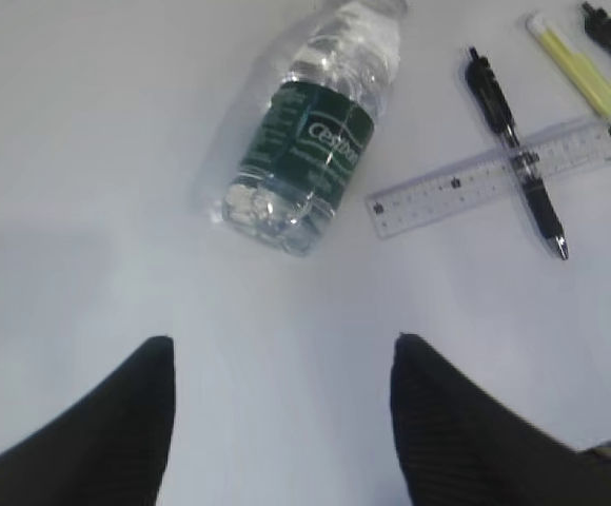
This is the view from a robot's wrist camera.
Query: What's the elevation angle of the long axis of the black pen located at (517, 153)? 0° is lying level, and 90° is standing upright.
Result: 0 degrees
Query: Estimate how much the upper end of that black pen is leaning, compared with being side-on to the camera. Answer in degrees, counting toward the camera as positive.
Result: -2
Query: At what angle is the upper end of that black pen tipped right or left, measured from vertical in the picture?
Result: 25 degrees left
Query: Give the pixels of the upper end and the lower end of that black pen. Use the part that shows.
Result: (468, 49) and (566, 259)
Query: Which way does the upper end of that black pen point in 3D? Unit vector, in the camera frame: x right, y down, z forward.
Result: x=-0.39, y=-0.92, z=0.02
